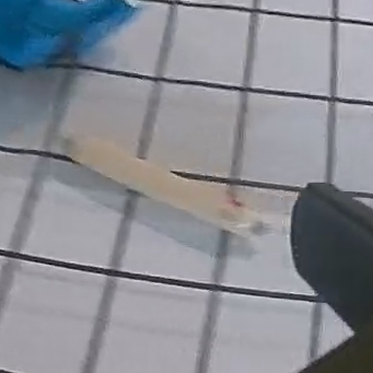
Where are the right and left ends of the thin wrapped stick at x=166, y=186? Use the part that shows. x=266, y=229 and x=66, y=141
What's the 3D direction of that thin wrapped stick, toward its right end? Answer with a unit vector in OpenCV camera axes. x=0.90, y=0.39, z=-0.20
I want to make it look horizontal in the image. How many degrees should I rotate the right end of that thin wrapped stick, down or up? Turn it up by 24 degrees.
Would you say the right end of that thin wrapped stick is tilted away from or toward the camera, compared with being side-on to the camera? Toward the camera.
